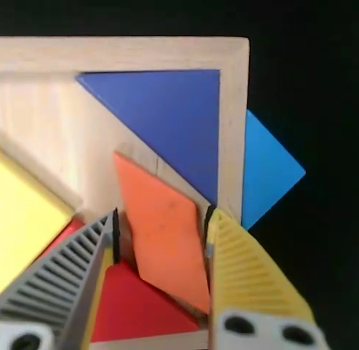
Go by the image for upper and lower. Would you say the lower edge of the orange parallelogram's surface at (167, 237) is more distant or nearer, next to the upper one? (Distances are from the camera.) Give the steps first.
Normal (right, down, forward): (0.16, 0.28, -0.95)
Result: more distant

